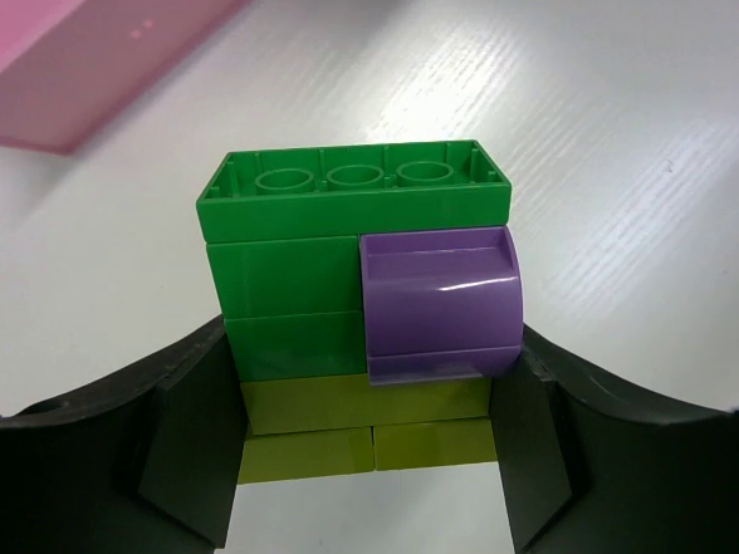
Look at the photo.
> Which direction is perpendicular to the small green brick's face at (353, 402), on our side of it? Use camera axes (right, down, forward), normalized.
(0.04, 0.50, -0.86)
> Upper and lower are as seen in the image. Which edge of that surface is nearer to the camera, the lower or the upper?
the upper edge
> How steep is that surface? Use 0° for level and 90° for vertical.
23°
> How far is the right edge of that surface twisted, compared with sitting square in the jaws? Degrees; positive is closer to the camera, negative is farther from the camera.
-4
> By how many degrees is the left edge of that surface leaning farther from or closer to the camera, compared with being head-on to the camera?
1° closer to the camera
